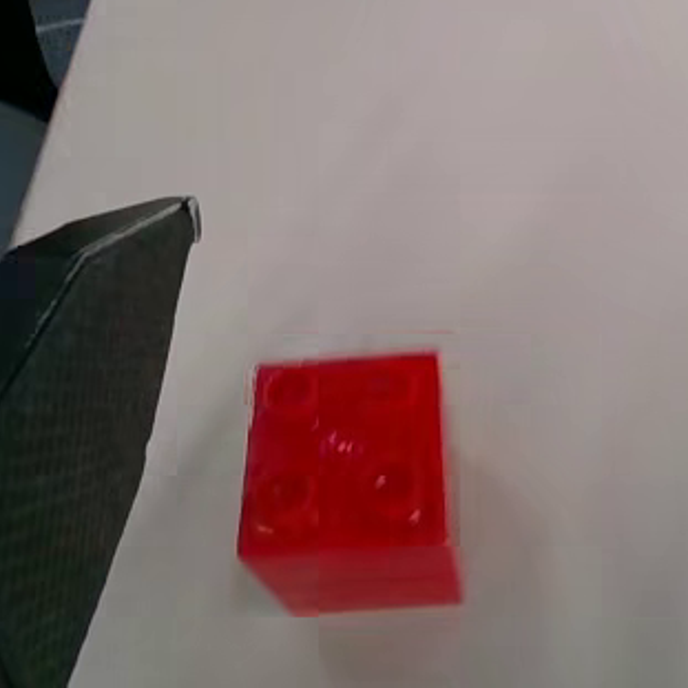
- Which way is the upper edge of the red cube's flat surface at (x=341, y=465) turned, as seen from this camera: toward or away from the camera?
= Away
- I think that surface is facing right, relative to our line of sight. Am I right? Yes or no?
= No
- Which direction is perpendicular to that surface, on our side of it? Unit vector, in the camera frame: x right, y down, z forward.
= (-0.21, -0.49, -0.85)
